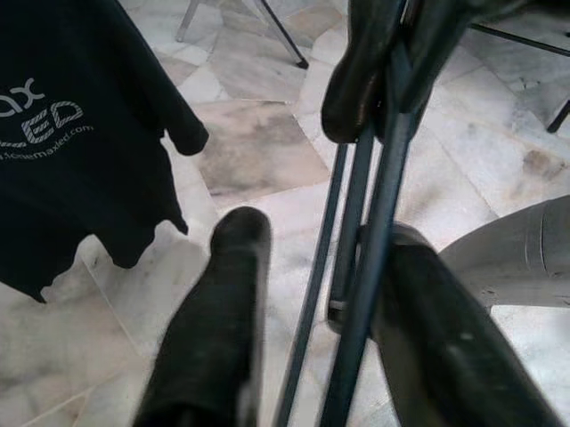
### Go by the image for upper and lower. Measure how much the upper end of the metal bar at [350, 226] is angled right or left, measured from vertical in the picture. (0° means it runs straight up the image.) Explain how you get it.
Ends: upper [368, 123]; lower [331, 330]
Result: 10° right

